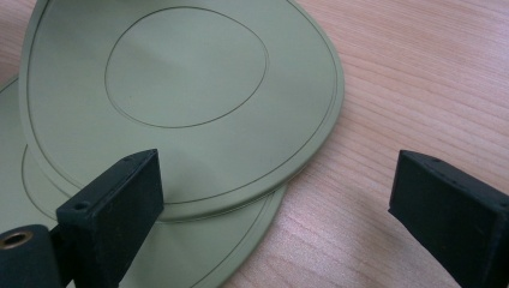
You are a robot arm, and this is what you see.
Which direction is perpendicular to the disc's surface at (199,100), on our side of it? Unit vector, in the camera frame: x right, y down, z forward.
(0.00, -0.49, -0.87)
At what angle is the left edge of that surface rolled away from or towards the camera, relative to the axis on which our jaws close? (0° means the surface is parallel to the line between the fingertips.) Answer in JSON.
{"direction": "away", "degrees": 1}
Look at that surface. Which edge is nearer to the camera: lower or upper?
lower
